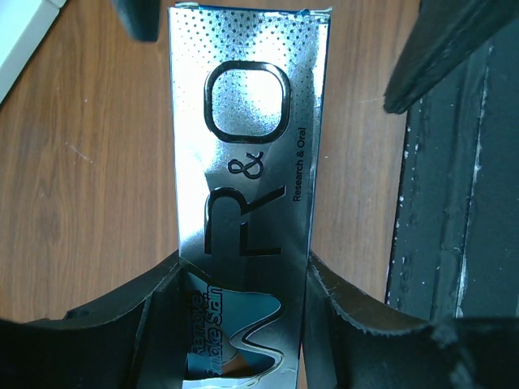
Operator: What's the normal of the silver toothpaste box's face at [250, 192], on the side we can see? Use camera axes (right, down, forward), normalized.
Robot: x=0.00, y=0.24, z=-0.97
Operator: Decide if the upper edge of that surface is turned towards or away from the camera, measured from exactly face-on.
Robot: Towards
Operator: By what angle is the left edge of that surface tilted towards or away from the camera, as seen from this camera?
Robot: Away by 2 degrees
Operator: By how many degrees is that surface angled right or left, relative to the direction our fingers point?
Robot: 0 degrees
